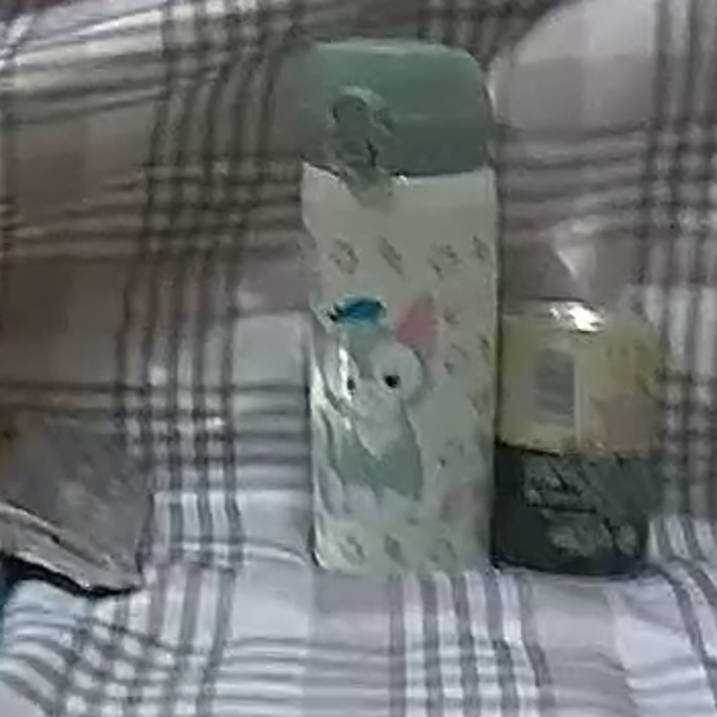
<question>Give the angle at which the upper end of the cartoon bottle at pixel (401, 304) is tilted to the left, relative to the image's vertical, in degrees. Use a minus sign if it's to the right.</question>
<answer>1</answer>
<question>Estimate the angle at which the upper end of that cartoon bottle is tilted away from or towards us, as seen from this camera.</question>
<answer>towards by 16 degrees</answer>
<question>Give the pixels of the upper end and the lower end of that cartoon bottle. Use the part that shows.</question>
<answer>(394, 39) and (400, 573)</answer>
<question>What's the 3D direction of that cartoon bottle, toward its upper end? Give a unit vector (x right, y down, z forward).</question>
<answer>[0.00, -0.95, -0.30]</answer>
